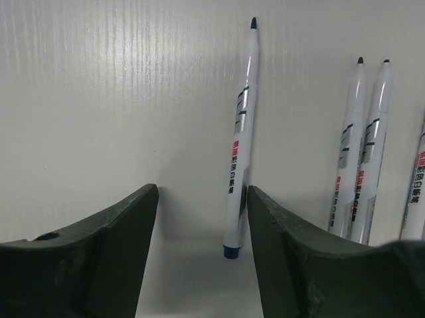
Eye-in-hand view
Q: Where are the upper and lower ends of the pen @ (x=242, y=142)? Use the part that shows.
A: (x=254, y=17) and (x=230, y=258)
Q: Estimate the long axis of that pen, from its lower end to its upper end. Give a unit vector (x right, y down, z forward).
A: (0.09, -0.99, -0.07)
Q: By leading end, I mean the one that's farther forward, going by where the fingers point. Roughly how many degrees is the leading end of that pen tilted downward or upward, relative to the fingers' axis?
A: 44° up
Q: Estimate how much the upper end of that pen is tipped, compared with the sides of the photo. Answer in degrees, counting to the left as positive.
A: -6
